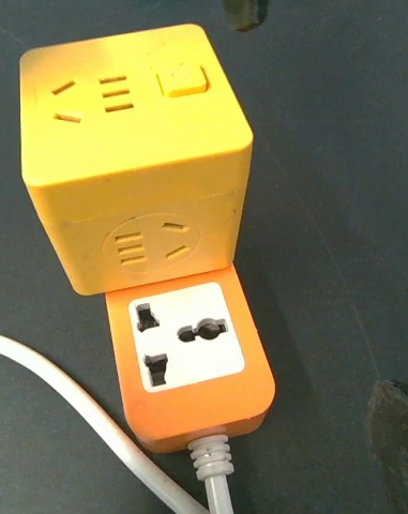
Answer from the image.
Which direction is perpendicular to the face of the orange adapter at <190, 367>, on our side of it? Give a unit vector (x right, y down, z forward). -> x=0.00, y=-0.52, z=-0.85
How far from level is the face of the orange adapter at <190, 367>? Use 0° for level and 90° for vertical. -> 1 degree
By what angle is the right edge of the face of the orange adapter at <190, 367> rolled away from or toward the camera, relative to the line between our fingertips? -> 4 degrees toward
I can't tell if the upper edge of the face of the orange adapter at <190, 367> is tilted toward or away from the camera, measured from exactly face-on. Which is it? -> away
